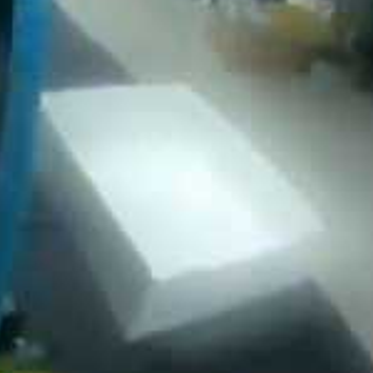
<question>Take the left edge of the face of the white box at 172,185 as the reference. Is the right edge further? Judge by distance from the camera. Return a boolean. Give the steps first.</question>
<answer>Normal (right, down, forward): [0.28, -0.77, -0.57]
Result: true</answer>
